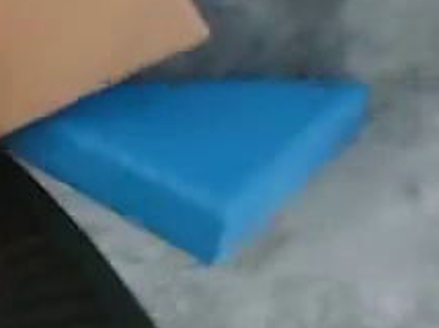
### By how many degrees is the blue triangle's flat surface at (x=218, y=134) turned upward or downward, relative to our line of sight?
Upward by 53°

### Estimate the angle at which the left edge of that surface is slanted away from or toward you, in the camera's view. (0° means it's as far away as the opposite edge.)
Toward me by 8°

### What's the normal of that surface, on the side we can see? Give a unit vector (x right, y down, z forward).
[0.08, -0.78, -0.62]

